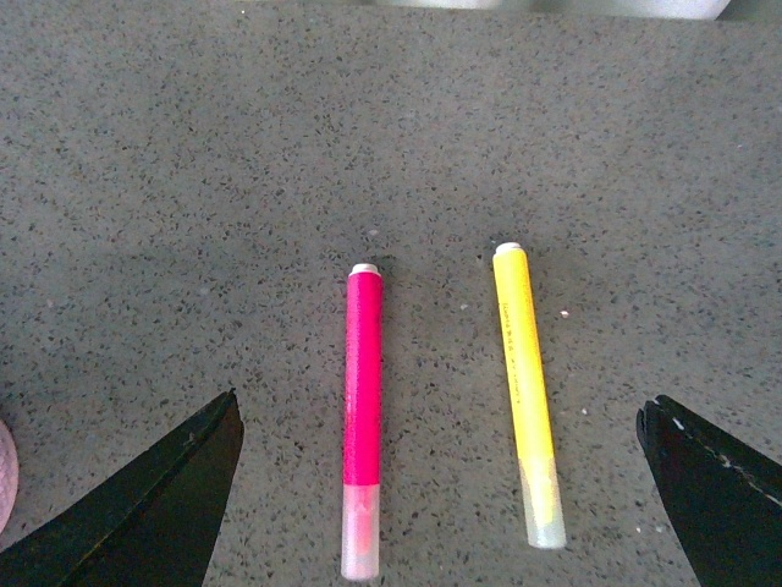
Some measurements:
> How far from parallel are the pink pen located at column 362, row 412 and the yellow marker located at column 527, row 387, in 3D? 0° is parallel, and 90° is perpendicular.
4 deg.
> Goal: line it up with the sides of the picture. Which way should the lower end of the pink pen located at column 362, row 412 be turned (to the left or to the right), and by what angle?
Turn it 1 deg right.
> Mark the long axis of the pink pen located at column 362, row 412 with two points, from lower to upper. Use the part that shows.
column 359, row 580 and column 365, row 264
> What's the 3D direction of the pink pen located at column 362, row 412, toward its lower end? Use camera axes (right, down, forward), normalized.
x=-0.01, y=0.97, z=-0.26
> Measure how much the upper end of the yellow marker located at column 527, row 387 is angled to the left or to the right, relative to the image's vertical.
7 deg left.
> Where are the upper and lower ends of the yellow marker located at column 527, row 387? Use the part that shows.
column 509, row 243 and column 547, row 548
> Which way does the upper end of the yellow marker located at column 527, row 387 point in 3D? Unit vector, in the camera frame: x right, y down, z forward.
x=-0.07, y=-0.97, z=0.24
